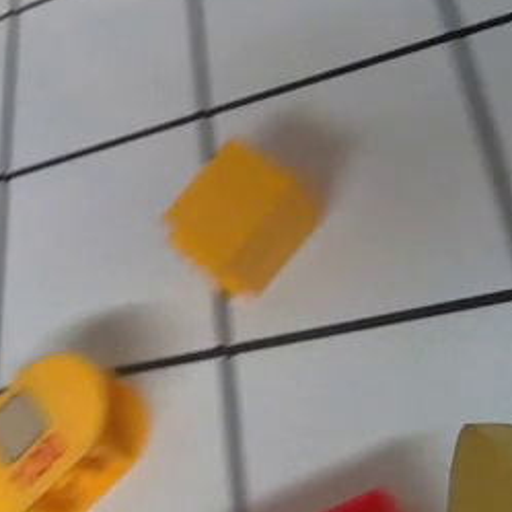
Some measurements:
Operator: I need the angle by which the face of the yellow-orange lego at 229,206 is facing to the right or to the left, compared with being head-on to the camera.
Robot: 23 degrees to the left
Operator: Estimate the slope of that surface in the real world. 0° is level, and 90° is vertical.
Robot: 2 degrees
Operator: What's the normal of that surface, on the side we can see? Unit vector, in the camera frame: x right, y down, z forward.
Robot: (-0.33, -0.35, -0.88)
